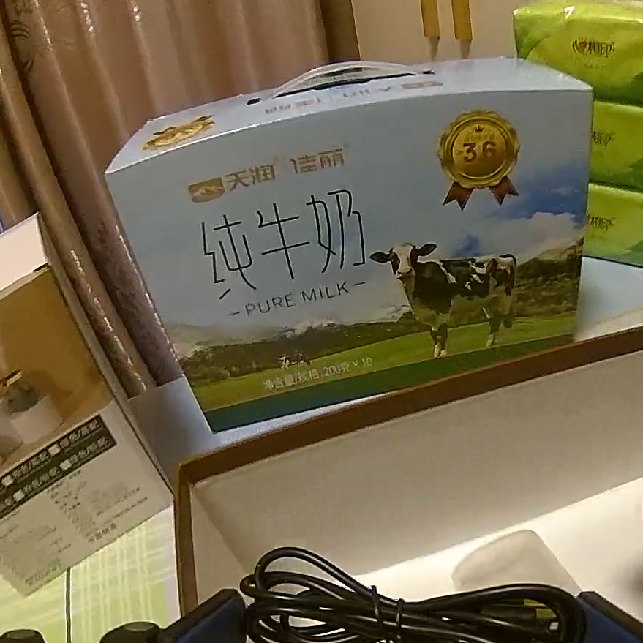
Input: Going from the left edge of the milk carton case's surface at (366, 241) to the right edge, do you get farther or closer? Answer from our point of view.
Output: Farther.
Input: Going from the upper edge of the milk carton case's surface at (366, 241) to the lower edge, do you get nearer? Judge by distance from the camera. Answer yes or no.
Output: No.
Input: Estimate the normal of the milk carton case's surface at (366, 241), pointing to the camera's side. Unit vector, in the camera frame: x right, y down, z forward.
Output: (0.10, 0.52, -0.85)
